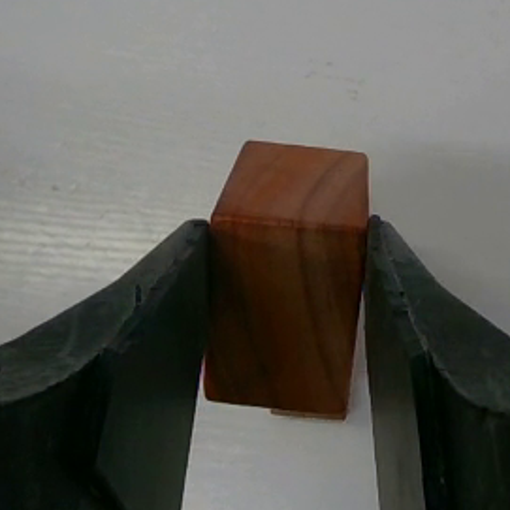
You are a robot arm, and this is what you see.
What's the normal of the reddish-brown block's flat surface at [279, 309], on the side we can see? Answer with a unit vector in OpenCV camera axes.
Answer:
x=-0.14, y=0.49, z=-0.86
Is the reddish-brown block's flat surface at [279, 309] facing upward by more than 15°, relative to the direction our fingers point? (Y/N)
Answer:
Y
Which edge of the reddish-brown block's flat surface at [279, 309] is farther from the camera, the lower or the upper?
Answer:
the lower edge
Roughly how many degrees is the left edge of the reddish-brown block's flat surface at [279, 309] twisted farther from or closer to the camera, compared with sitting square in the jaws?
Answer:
4° farther from the camera
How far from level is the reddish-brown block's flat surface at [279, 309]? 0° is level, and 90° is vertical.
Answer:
38°
